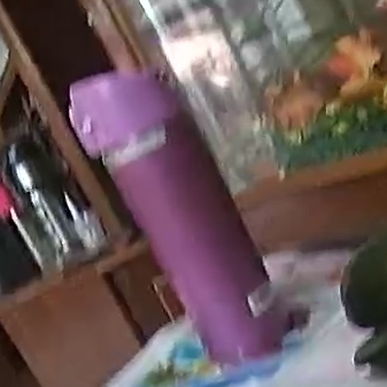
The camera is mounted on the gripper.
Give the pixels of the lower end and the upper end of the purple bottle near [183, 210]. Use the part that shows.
[261, 357] and [105, 67]
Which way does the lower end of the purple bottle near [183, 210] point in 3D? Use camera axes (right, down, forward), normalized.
(0.45, 0.89, 0.09)
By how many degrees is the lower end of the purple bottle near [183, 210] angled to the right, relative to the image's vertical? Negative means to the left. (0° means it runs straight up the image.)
28
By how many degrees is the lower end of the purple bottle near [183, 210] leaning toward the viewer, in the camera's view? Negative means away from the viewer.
-6
